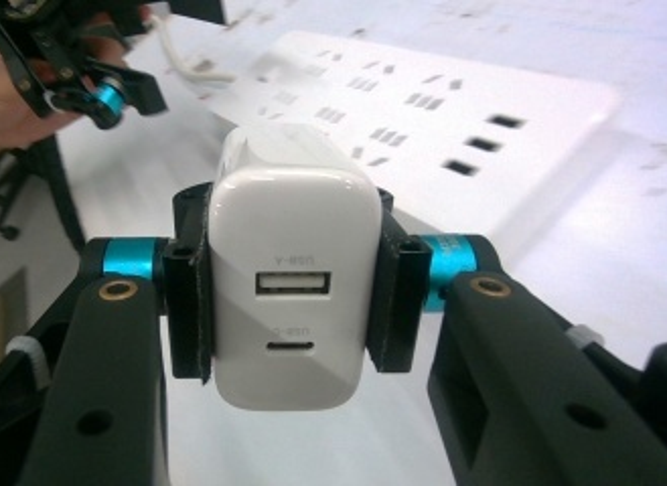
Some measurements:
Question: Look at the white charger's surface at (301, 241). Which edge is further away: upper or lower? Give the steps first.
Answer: Normal (right, down, forward): [0.16, 0.36, -0.92]
Result: lower

